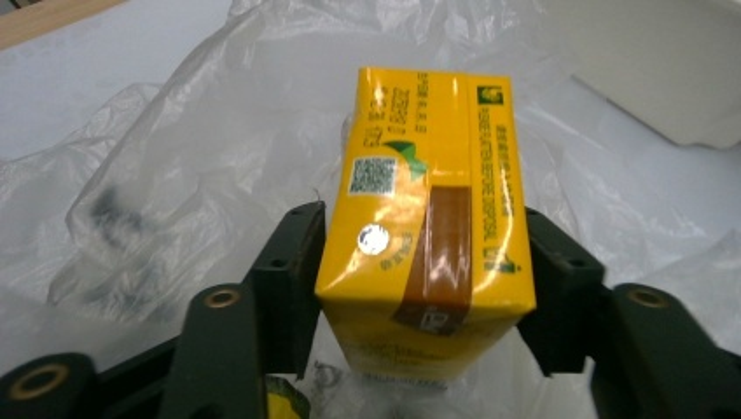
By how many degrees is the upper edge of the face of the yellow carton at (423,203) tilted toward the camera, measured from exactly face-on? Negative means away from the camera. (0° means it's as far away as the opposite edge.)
-26
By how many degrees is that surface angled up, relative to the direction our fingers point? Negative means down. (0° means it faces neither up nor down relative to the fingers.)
43
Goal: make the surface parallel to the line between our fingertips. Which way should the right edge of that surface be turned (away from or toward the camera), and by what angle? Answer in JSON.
{"turn": "none", "degrees": 0}
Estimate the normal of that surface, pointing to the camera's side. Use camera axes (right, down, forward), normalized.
(0.00, -0.42, -0.91)
